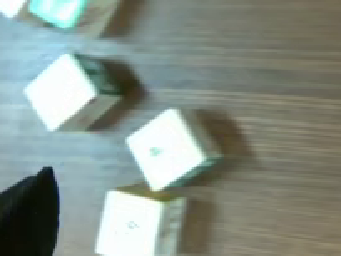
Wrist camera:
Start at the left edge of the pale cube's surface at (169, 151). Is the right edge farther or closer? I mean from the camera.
Closer.
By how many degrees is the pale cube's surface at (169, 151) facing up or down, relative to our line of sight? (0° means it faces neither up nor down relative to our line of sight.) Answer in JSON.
{"direction": "down", "degrees": 2}
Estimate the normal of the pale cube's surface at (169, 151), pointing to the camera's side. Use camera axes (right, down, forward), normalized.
x=-0.39, y=0.00, z=-0.92
